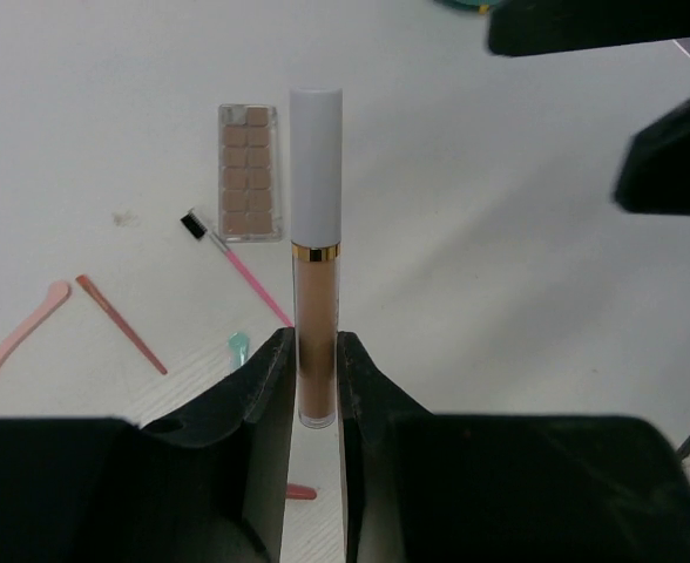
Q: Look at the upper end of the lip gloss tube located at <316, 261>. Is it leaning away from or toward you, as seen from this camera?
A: Toward.
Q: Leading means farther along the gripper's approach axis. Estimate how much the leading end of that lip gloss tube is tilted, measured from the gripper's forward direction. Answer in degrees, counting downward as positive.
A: -64
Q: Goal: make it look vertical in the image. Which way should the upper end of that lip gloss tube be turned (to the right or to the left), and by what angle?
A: 0 degrees.
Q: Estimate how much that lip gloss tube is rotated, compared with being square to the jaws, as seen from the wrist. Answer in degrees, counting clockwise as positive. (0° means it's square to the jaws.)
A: 1
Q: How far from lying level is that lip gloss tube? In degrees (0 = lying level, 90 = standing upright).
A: 41 degrees.
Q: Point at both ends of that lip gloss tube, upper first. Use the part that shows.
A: <316, 88> and <317, 427>
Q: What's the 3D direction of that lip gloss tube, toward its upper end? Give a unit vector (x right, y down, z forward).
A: [0.02, -0.92, -0.40]
